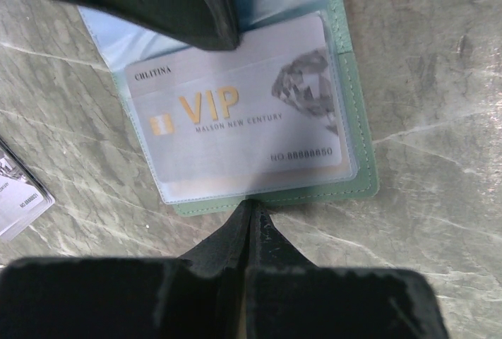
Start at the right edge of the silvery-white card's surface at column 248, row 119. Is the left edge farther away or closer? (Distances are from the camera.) farther away
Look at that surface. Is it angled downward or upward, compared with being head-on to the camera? downward
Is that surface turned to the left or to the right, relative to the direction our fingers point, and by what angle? to the left by 13 degrees
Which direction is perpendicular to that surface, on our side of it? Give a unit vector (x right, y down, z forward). (-0.26, 0.42, -0.87)
